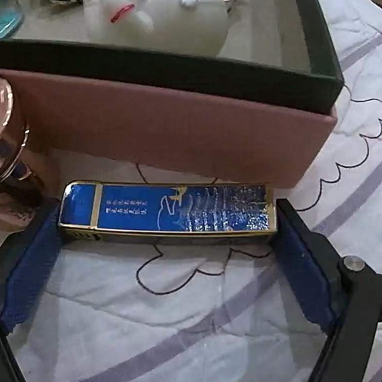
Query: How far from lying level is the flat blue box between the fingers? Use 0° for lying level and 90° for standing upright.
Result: 2 degrees
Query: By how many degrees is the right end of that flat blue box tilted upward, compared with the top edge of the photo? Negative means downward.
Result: 0
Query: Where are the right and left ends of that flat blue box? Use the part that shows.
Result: 278,208 and 59,207
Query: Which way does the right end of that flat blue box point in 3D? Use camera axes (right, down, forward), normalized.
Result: x=1.00, y=0.00, z=0.01
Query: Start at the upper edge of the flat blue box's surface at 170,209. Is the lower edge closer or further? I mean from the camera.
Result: Closer
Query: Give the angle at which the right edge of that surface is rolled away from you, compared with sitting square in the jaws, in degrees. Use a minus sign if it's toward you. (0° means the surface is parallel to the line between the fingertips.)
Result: -4
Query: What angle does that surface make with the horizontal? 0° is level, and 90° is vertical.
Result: 2 degrees
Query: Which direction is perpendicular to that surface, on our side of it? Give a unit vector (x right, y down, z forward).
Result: x=0.01, y=-0.39, z=-0.92
